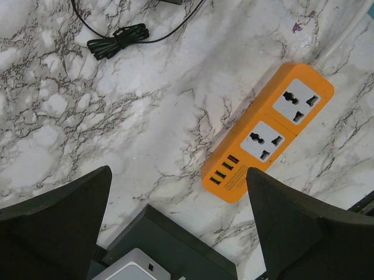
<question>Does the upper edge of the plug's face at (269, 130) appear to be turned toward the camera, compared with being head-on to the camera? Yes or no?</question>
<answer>yes</answer>
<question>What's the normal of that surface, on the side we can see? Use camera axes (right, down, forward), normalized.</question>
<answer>[-0.05, 0.33, -0.94]</answer>
